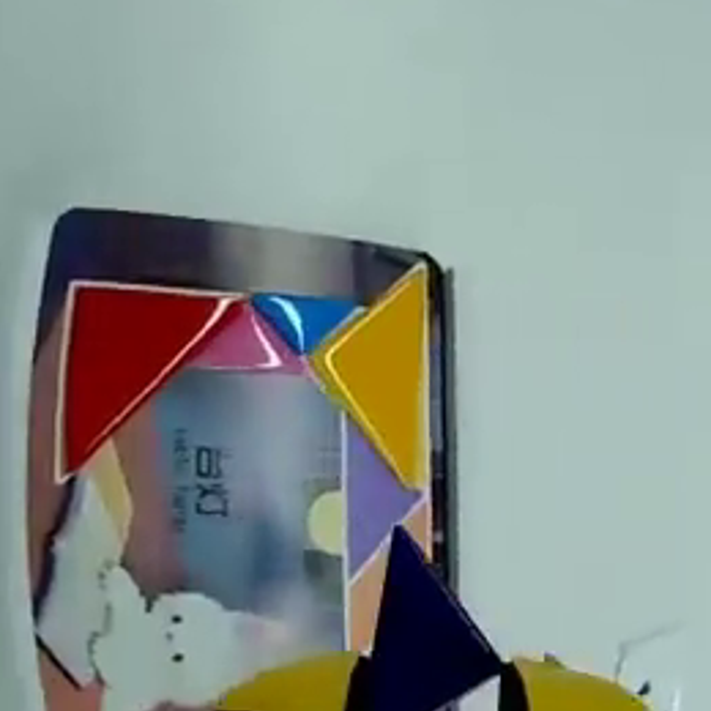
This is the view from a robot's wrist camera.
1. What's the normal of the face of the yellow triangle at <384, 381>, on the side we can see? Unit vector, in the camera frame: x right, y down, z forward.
[0.35, -0.19, -0.92]
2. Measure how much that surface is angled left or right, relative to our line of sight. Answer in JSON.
{"direction": "right", "degrees": 24}
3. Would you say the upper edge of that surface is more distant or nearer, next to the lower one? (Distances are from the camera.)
More distant
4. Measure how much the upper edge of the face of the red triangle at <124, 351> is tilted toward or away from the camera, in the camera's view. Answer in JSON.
{"direction": "away", "degrees": 11}
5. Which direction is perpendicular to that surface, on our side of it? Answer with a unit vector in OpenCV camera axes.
[0.36, -0.19, -0.91]
